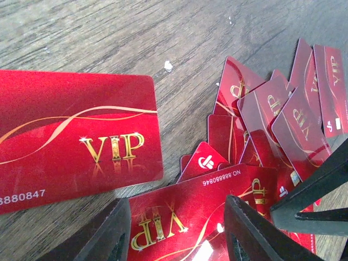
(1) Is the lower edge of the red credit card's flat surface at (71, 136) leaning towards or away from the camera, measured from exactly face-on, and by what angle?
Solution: 4° towards
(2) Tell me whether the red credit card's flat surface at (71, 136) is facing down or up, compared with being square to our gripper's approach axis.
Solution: Up
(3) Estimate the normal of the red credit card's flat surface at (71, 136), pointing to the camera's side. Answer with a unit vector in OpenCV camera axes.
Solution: x=0.48, y=-0.09, z=-0.88
